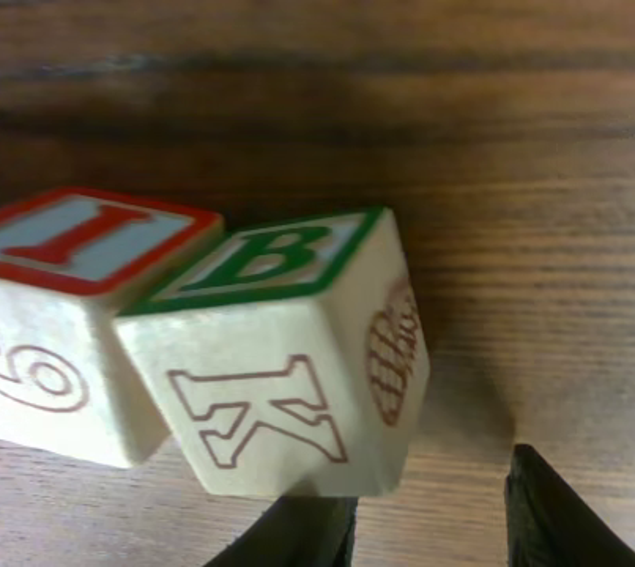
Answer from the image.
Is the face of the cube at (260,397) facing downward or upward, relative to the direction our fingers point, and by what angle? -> downward by 2°
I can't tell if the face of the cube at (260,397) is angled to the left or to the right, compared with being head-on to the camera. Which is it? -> to the left
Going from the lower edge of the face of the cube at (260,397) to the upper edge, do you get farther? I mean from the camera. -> no
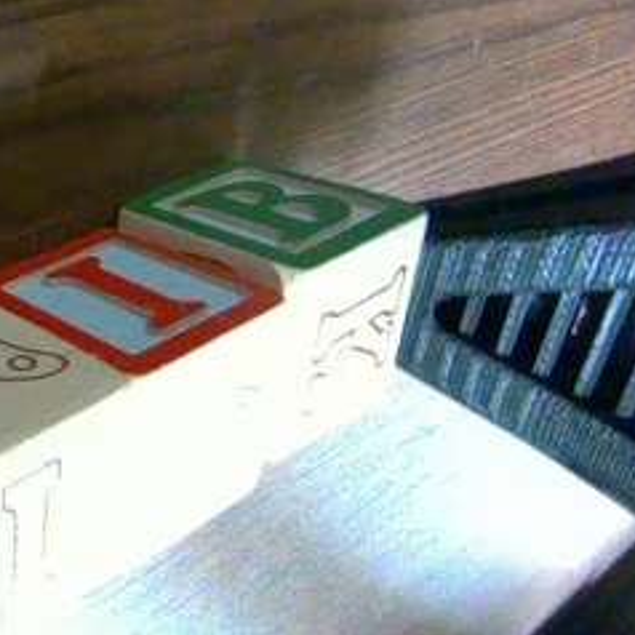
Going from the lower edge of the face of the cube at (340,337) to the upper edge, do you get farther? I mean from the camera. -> no
